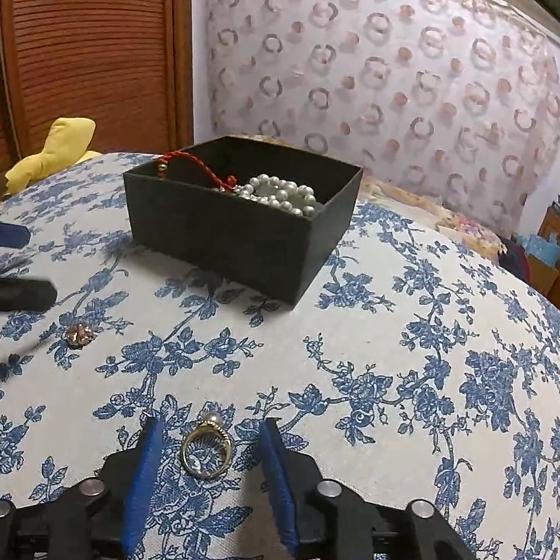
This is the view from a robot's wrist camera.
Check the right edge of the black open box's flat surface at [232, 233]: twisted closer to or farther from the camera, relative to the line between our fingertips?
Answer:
Closer to the camera.
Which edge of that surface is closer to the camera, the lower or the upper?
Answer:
The upper edge.
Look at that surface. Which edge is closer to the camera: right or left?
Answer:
The right edge.
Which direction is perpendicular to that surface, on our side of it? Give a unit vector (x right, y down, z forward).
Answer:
[-0.43, 0.52, -0.73]
